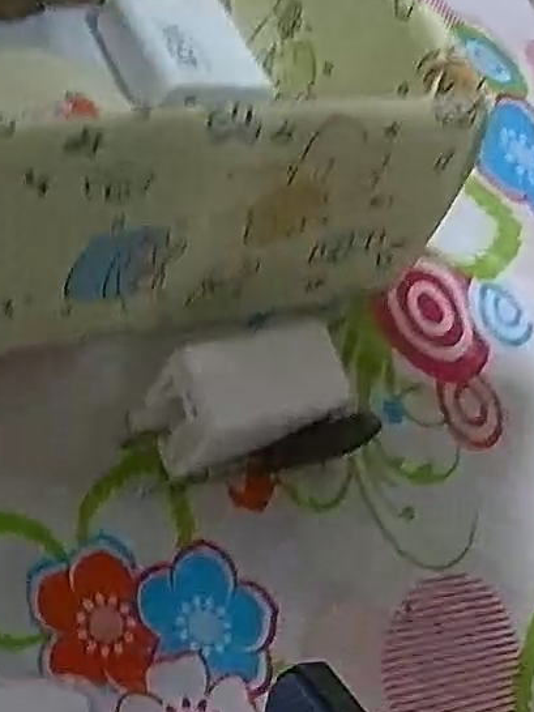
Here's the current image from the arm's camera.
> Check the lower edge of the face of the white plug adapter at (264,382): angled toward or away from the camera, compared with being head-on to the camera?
toward
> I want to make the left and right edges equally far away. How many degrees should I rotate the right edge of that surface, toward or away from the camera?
turn it toward the camera by 25 degrees
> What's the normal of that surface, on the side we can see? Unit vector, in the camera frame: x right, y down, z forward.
(0.39, -0.45, -0.81)
